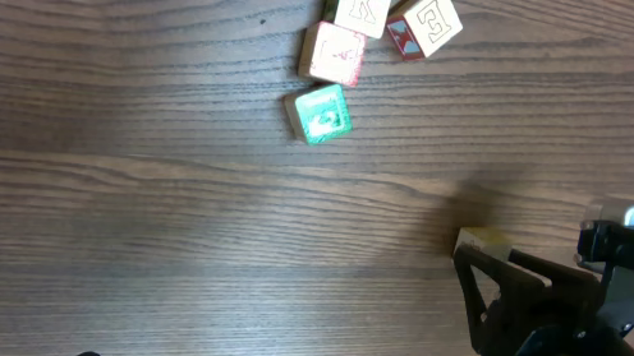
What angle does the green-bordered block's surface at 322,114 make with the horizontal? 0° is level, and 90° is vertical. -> 2 degrees
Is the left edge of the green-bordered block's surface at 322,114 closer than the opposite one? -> yes
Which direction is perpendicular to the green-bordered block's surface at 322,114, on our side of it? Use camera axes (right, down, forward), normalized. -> [0.25, 0.22, -0.94]
